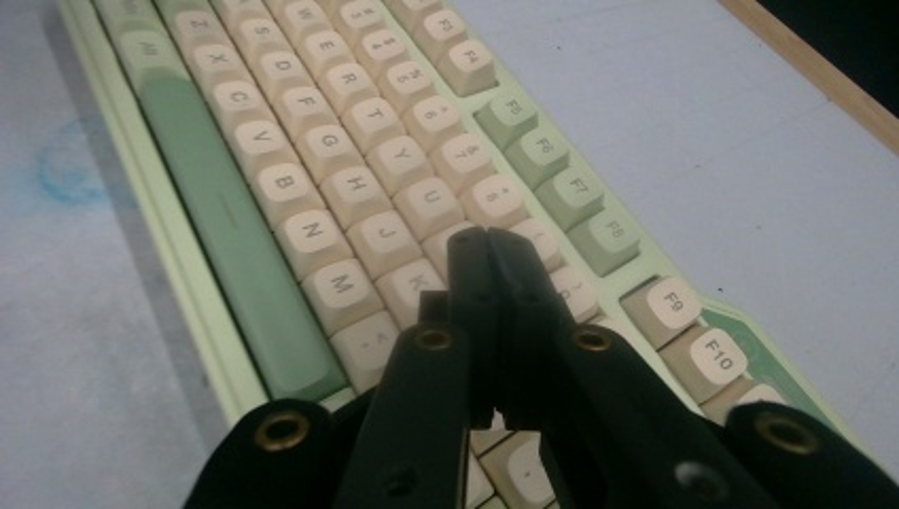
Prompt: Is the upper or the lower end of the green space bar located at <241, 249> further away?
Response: Upper

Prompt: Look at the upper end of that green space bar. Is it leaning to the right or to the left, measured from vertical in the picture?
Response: Left

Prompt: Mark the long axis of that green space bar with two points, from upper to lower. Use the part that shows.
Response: <160, 76> and <314, 401>

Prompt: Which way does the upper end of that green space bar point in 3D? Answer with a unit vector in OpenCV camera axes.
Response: x=-0.52, y=-0.79, z=0.32

